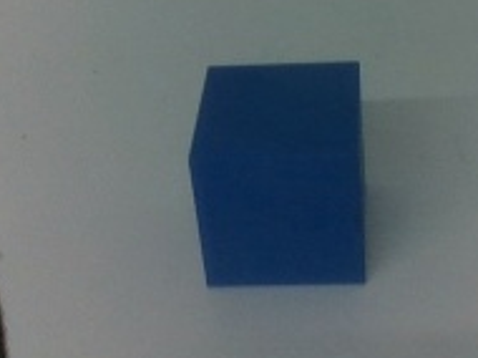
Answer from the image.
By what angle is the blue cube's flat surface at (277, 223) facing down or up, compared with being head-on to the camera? 39 degrees down
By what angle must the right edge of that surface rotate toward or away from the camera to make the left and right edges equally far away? turn it 2 degrees away from the camera
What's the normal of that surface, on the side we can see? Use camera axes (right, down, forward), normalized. x=-0.06, y=0.60, z=-0.80
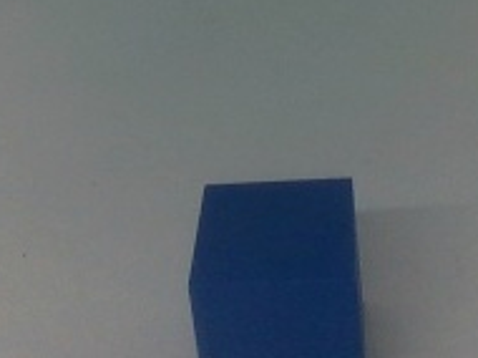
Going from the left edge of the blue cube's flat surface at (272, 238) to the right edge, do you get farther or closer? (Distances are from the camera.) closer
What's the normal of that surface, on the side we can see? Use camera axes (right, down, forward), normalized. x=-0.13, y=-0.80, z=-0.59
